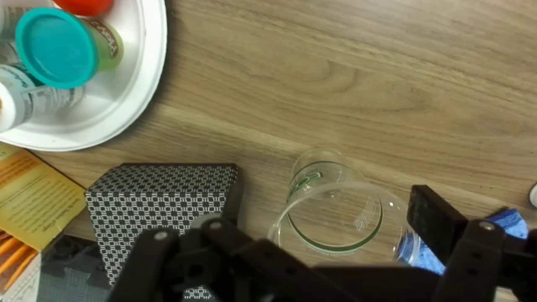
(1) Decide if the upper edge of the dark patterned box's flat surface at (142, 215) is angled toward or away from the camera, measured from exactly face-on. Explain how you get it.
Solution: Normal (right, down, forward): [-0.02, 0.38, -0.93]
Result: toward the camera
